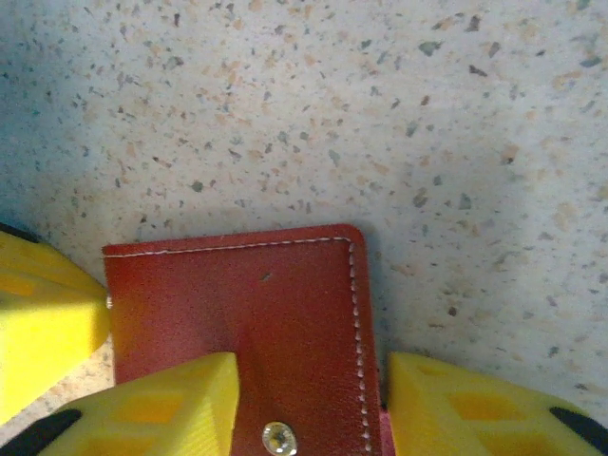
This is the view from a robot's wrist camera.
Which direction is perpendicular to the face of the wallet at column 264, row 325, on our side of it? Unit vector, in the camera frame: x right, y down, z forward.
[-0.31, 0.06, -0.95]
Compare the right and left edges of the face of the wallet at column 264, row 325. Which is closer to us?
the right edge
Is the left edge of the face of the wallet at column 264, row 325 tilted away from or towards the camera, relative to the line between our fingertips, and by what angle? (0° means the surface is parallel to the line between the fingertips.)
18° away from the camera
